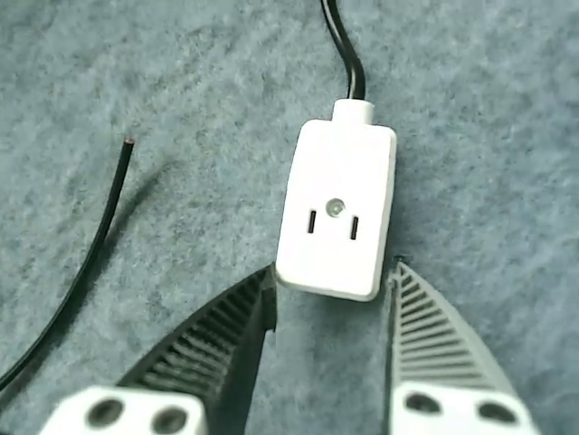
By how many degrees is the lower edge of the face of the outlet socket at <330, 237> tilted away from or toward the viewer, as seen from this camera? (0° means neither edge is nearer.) 2° toward
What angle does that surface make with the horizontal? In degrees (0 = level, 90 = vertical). 2°
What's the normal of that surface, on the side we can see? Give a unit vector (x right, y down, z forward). [-0.23, -0.08, -0.97]
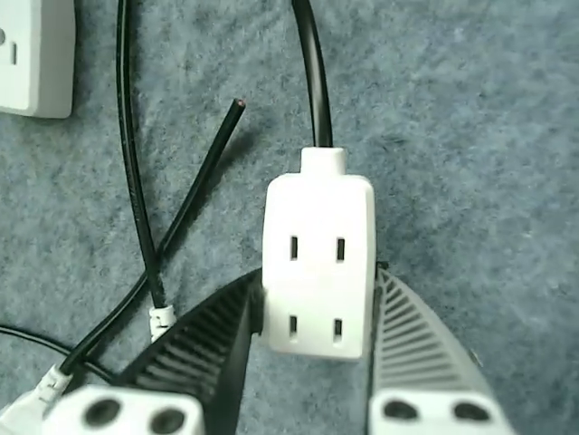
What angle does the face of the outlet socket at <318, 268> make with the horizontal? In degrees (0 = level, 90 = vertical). 3°
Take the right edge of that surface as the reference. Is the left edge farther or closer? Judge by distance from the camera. farther
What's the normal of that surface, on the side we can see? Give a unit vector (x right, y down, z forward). [-0.23, 0.10, -0.97]
